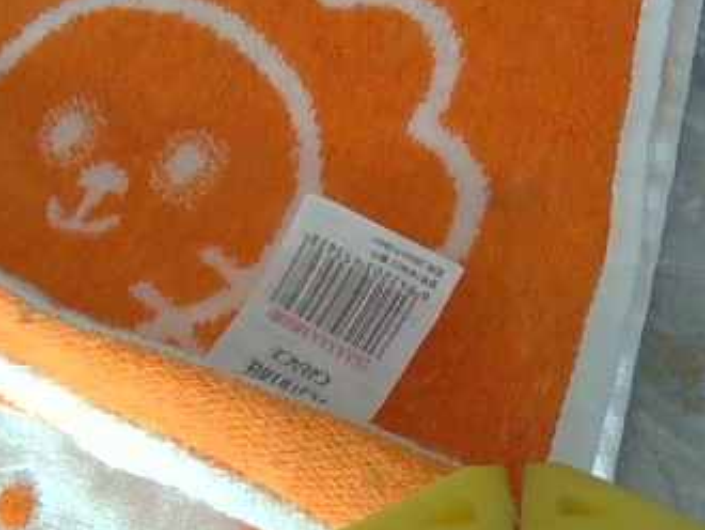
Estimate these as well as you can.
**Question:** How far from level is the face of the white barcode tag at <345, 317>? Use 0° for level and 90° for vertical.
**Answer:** 3 deg

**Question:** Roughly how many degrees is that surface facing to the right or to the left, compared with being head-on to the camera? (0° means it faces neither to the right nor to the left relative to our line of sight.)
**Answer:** 20 deg left

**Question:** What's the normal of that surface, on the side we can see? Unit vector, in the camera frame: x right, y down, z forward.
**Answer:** x=-0.33, y=-0.14, z=-0.93

